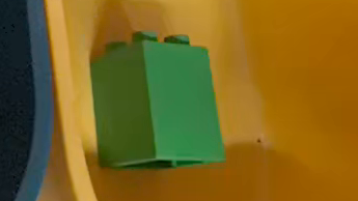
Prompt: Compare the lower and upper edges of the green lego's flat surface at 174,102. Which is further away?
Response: upper

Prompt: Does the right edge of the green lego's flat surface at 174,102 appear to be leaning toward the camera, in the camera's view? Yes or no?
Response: no

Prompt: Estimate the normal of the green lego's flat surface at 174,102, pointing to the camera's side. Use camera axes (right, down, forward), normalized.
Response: (0.67, -0.18, -0.72)

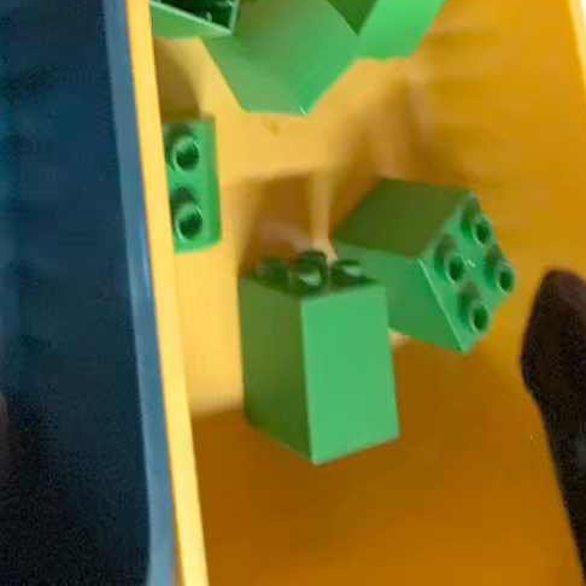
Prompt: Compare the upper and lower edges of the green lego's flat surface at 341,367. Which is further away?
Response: lower

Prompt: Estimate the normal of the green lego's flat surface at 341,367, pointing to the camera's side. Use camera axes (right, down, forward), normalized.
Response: (0.60, 0.17, -0.78)

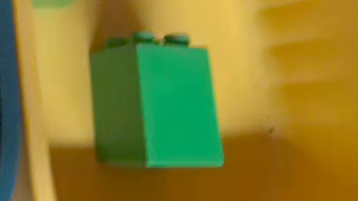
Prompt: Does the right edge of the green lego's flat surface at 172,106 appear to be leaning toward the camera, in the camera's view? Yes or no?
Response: no

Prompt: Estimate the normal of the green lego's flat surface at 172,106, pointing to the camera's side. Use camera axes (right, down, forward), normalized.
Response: (0.62, -0.08, -0.78)

